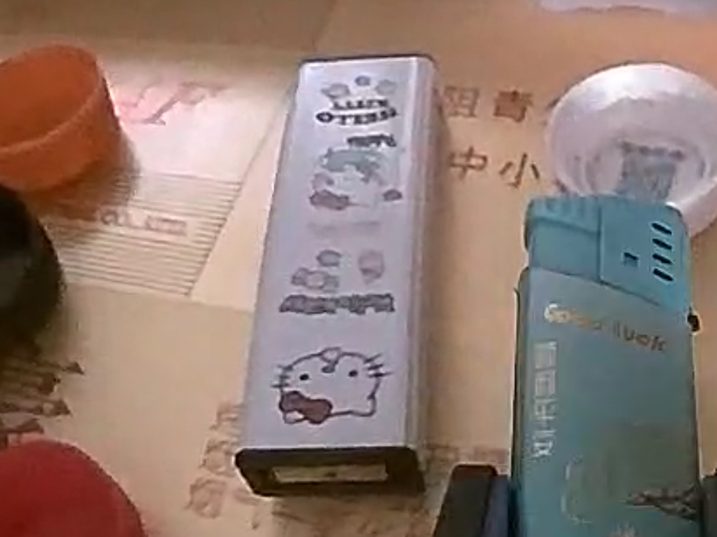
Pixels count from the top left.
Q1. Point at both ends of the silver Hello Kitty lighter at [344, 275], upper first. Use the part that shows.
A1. [367, 48] and [329, 502]

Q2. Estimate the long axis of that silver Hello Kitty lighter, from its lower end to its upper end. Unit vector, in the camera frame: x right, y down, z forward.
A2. x=0.06, y=-0.80, z=0.60

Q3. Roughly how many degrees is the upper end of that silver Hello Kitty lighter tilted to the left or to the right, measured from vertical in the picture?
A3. 5 deg to the right

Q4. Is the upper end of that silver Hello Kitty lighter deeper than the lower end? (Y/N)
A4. Y

